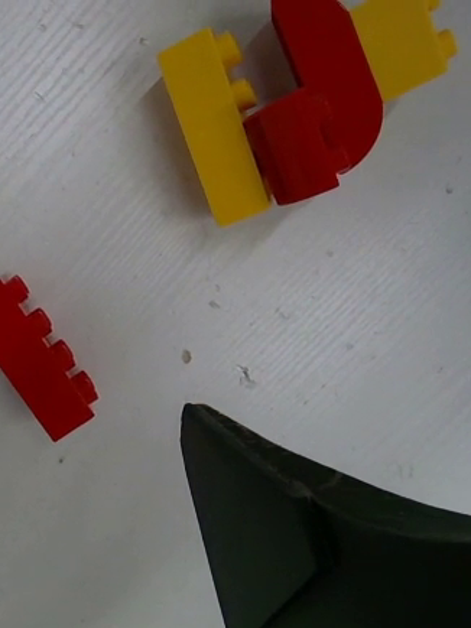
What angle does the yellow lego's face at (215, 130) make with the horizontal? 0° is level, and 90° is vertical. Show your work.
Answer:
Normal (right, down, forward): x=-0.12, y=0.26, z=-0.96
Up: x=0.32, y=0.13, z=-0.94
Result: 26 deg.
